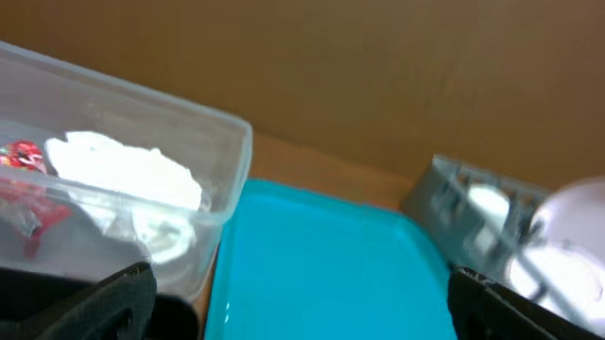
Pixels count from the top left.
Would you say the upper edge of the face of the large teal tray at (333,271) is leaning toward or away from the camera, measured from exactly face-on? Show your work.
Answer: Normal (right, down, forward): [0.35, -0.82, -0.45]
Result: away from the camera
